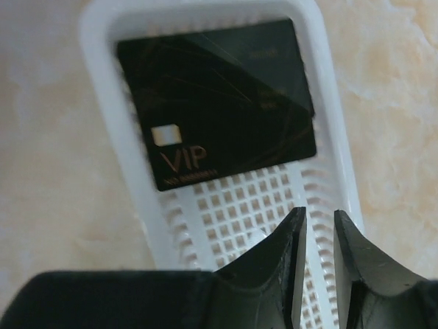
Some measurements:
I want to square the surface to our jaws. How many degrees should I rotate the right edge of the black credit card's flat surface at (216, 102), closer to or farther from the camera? Turn it closer to the camera by 24°
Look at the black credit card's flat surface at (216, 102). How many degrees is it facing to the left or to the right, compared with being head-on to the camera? To the right by 7°
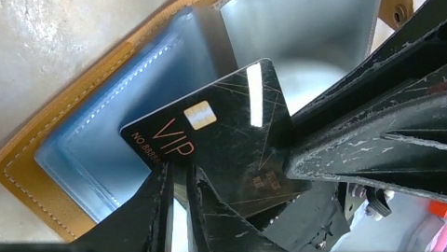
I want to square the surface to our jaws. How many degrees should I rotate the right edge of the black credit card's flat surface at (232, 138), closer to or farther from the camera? Turn it closer to the camera by 12°
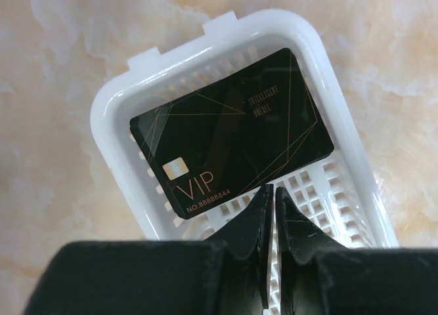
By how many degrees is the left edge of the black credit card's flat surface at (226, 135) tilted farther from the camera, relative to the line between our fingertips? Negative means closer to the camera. 0
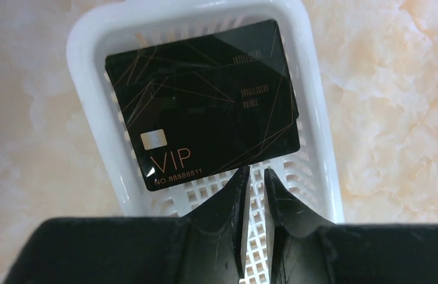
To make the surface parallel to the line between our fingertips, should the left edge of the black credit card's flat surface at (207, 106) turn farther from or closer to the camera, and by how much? Turn it farther from the camera by 15°
